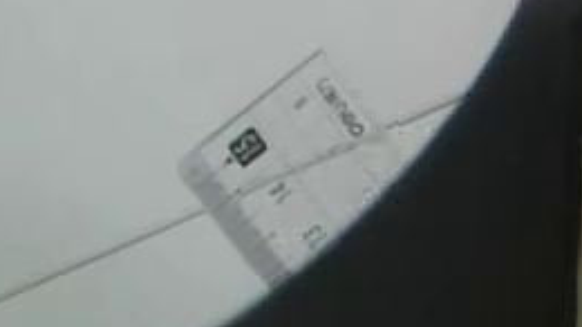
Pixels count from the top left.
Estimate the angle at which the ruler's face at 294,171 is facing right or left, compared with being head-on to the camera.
24° right
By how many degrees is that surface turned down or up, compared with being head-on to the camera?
13° down
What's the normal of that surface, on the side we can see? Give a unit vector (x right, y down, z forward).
(0.39, 0.20, -0.90)
